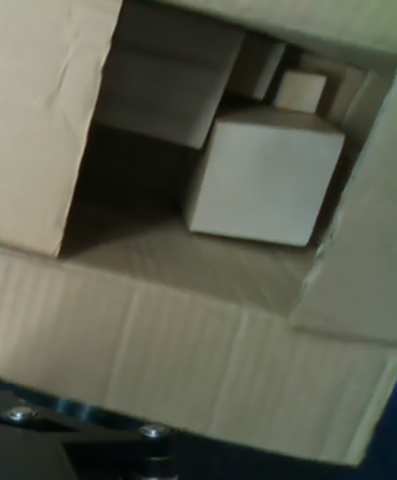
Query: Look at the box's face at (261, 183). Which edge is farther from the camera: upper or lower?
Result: Lower
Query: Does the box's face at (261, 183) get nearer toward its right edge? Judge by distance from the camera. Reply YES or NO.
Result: NO
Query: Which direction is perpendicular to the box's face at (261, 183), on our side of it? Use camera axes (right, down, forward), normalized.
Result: [0.15, 0.38, -0.91]
